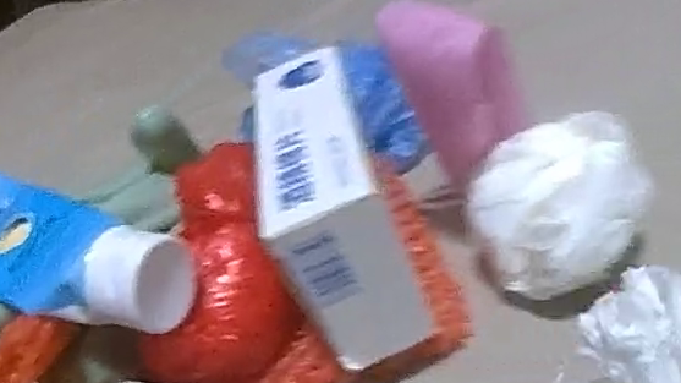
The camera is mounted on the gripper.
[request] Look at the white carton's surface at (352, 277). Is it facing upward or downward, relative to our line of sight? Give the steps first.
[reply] Normal (right, down, forward): [0.15, 0.50, -0.86]
Result: downward
